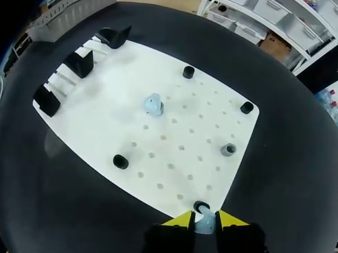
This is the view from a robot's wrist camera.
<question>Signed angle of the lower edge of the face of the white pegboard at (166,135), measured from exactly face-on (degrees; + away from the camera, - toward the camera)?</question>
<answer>-20</answer>
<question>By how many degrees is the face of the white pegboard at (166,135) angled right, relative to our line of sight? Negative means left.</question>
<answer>3</answer>
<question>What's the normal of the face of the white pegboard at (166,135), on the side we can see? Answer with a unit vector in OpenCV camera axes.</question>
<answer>x=0.07, y=-0.39, z=-0.92</answer>
